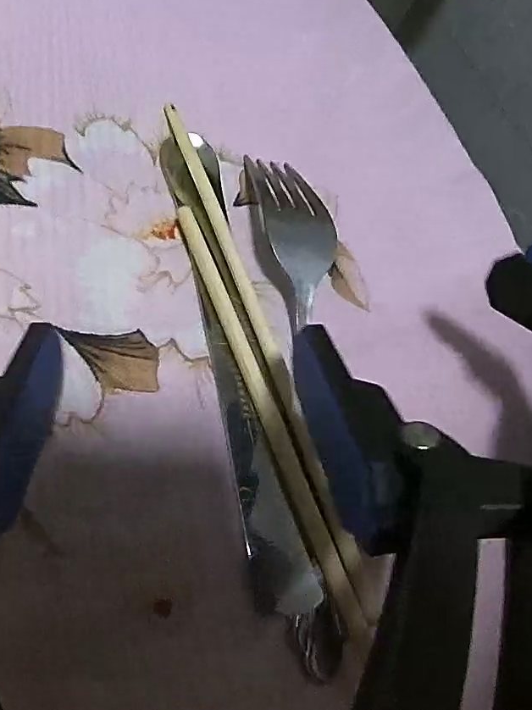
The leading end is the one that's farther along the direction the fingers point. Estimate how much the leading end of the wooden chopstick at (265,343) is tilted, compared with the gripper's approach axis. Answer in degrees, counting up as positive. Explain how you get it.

Ends: upper (170,104); lower (354,581)
Axis, lower to upper (right, down, forward): (-0.36, -0.92, 0.18)
Fingers: (-0.17, -0.53, 0.83)
Result: 43

